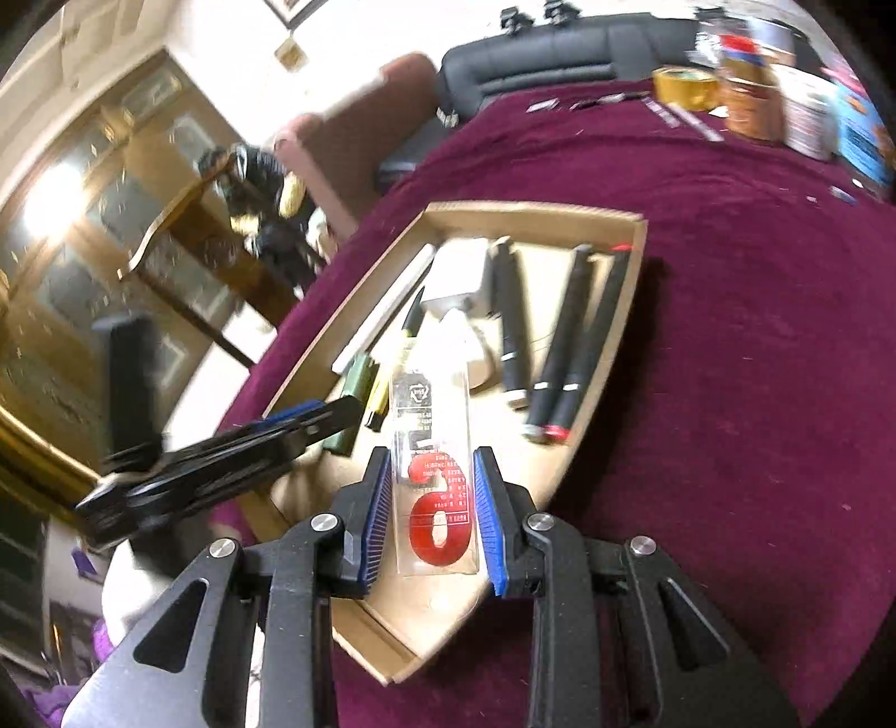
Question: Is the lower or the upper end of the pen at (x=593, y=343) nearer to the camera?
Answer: Lower.

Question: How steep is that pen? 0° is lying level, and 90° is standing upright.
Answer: 0 degrees.

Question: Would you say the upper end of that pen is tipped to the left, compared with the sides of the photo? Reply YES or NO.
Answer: NO

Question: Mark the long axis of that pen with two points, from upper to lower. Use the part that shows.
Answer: (x=626, y=243) and (x=551, y=440)

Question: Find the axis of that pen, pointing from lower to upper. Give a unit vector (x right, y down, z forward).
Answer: (0.50, -0.81, 0.31)

